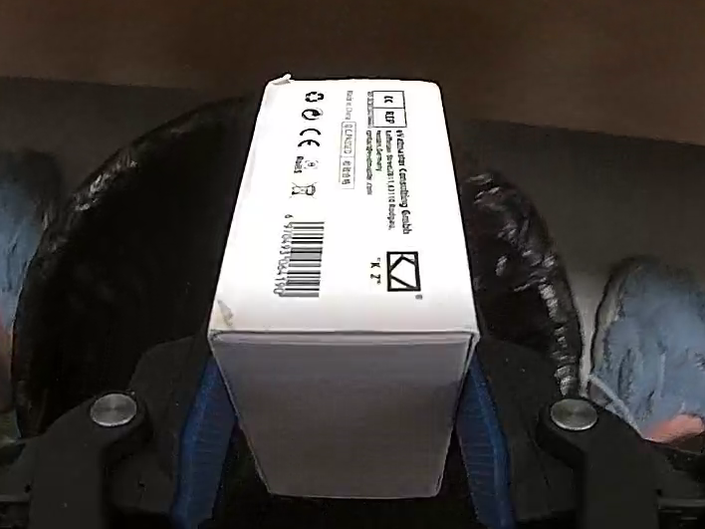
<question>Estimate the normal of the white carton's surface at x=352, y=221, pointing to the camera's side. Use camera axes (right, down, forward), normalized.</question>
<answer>(-0.01, -0.65, -0.76)</answer>
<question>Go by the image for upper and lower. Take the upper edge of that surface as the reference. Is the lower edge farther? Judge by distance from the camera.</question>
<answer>no</answer>
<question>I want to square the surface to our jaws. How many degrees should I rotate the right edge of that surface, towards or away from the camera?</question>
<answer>turn it away from the camera by 1 degree</answer>
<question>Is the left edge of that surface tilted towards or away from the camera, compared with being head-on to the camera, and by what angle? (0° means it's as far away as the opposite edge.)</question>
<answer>away by 1 degree</answer>
